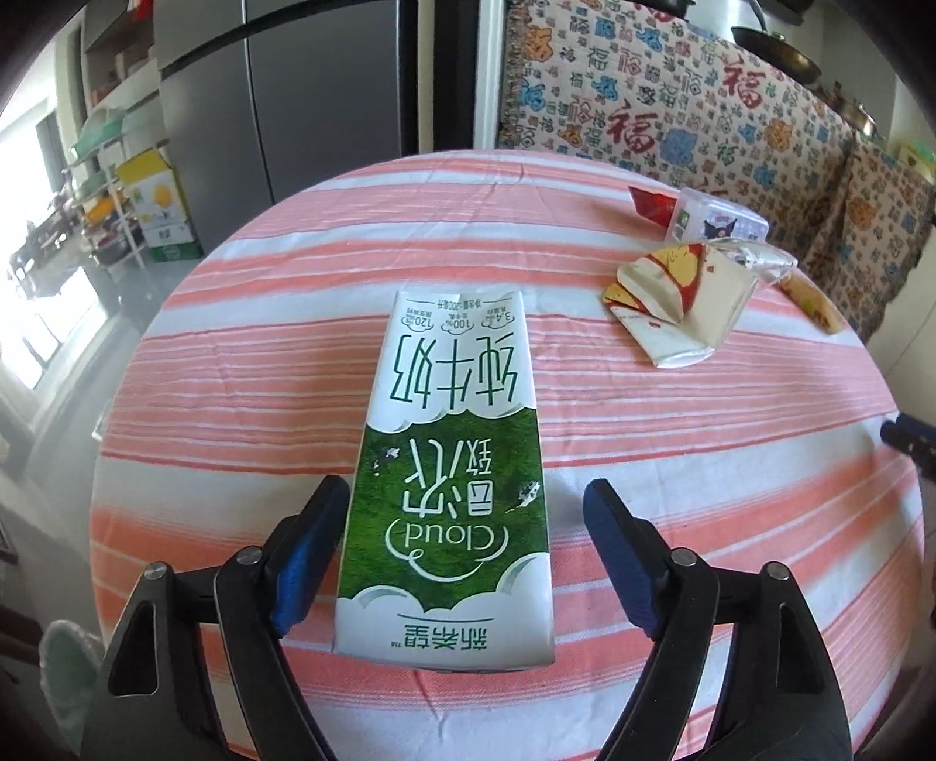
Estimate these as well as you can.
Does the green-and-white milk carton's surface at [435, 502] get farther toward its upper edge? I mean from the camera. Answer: Yes.
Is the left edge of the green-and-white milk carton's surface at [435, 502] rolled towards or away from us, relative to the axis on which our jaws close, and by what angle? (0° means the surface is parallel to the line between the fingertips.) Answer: 1 degree away.
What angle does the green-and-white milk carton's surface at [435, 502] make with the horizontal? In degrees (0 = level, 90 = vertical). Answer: 3 degrees.
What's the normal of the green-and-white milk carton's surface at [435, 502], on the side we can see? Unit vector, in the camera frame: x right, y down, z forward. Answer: [-0.01, -0.64, -0.77]
